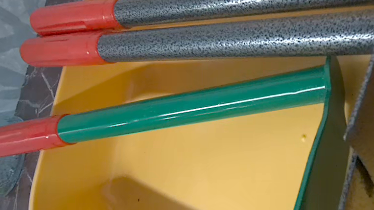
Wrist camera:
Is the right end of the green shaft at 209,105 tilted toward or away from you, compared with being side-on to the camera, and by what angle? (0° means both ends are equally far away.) Toward me by 39 degrees.
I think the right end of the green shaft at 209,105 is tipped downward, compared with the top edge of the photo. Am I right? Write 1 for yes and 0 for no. 0
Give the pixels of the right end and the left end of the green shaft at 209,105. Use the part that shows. 331,83 and 57,132
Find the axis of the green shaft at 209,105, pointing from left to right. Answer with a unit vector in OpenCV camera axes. x=0.78, y=-0.14, z=-0.61
